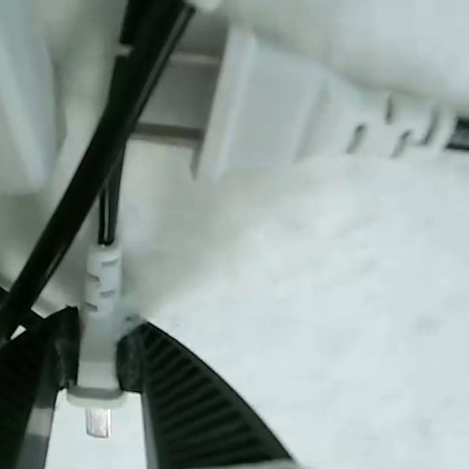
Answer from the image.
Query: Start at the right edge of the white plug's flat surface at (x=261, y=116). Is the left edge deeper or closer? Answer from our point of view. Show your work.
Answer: Normal (right, down, forward): (0.25, 0.63, -0.74)
Result: closer
